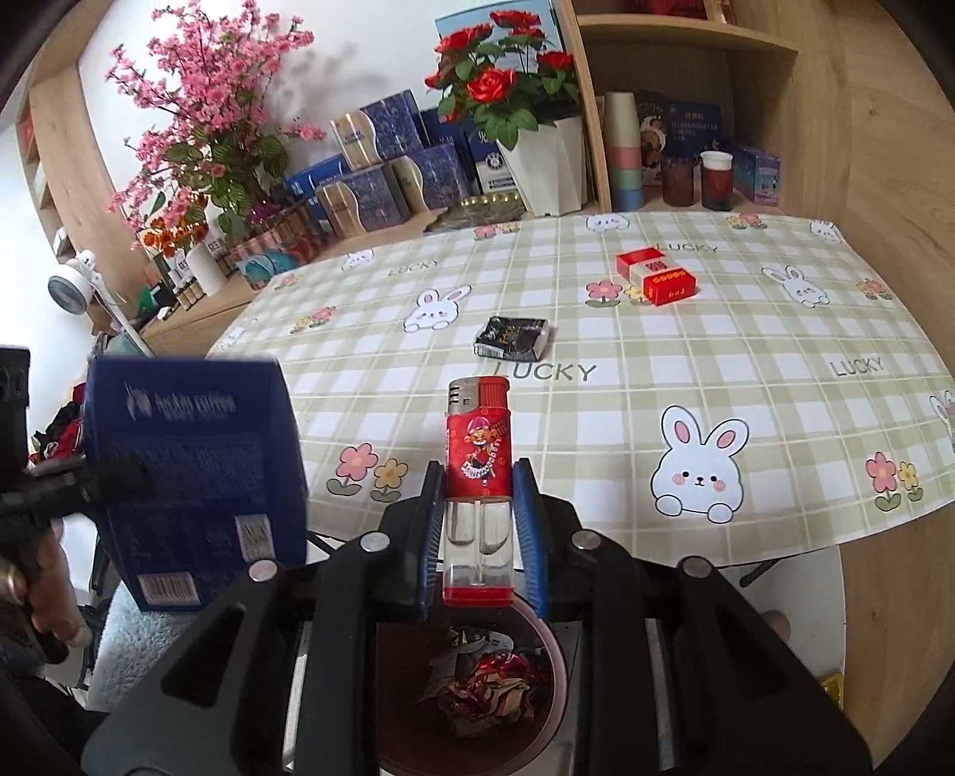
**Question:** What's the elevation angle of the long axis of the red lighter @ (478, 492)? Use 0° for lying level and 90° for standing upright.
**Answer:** 19°

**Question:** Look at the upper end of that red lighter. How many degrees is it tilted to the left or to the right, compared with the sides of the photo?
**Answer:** 1° right

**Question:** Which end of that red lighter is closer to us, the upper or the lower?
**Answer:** lower

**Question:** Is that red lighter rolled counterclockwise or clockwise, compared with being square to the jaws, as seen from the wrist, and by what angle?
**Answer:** 1° CW

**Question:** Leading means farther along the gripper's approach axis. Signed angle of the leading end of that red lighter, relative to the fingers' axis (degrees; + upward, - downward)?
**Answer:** 50

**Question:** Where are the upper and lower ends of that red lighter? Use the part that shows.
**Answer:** (479, 376) and (477, 606)

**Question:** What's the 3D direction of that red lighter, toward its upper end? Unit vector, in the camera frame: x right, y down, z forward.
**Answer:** x=0.01, y=-0.91, z=0.41

